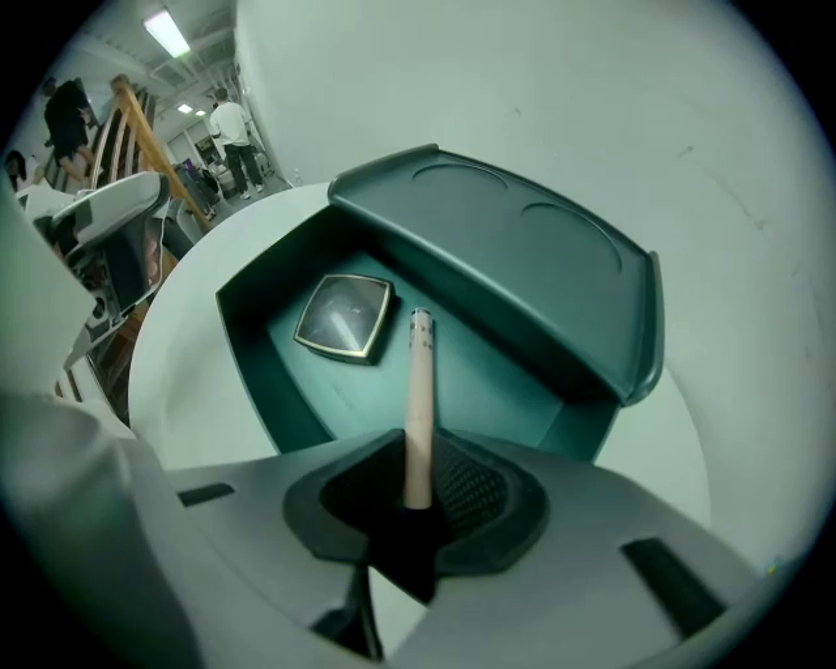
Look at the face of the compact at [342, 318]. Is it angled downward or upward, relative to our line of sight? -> Upward
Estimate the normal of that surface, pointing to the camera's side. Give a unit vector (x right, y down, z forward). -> x=-0.04, y=-0.39, z=-0.92
